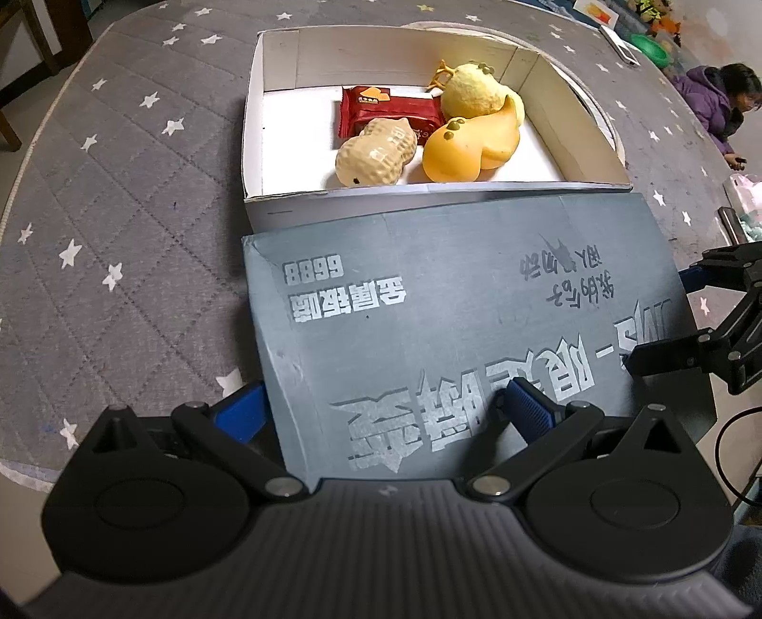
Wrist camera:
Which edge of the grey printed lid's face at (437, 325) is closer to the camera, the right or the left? Left.
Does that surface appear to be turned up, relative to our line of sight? Yes.
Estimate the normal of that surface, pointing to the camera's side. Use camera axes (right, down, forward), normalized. x=0.16, y=-0.26, z=-0.95
